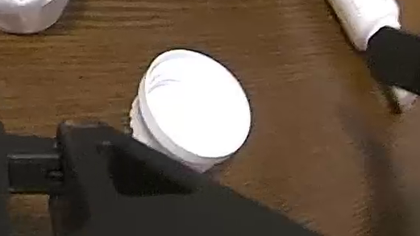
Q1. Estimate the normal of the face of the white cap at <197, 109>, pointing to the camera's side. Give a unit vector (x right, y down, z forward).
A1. (0.48, -0.54, -0.69)

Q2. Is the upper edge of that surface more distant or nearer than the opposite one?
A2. more distant

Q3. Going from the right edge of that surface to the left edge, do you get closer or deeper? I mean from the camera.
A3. closer

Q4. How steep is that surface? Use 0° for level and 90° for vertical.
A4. 2 degrees

